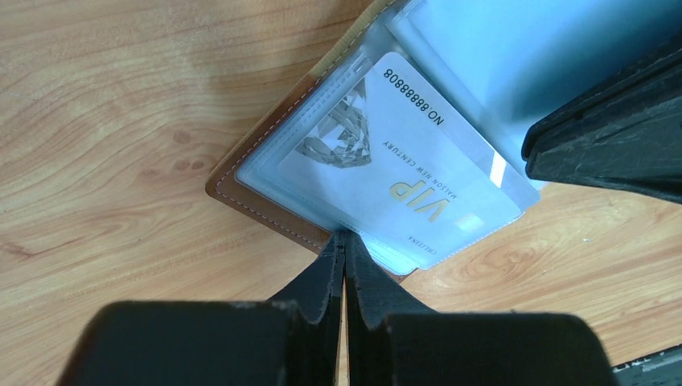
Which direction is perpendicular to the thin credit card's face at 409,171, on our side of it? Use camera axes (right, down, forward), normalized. [0.02, 0.65, -0.76]
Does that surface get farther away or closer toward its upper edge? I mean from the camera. closer
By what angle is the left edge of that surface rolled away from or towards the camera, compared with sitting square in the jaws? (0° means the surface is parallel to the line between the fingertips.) towards the camera by 2 degrees
